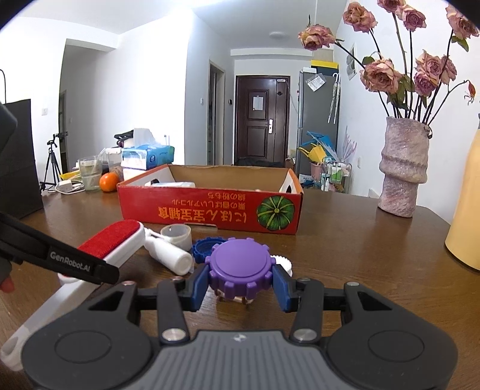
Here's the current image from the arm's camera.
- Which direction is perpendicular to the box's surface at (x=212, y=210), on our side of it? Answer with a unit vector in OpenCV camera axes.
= (-0.13, 0.34, -0.93)
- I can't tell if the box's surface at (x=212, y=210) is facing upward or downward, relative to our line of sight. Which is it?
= downward
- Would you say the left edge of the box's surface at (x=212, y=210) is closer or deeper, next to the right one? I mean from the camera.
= deeper
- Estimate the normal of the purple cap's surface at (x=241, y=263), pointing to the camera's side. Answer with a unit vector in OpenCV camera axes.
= (0.03, -0.83, -0.55)
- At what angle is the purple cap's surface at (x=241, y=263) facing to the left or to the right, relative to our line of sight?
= to the right by 3 degrees
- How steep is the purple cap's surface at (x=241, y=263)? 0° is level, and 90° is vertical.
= 16 degrees
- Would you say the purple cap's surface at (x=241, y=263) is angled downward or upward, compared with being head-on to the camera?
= upward
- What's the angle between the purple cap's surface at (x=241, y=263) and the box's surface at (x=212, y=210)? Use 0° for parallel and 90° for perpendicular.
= 77 degrees
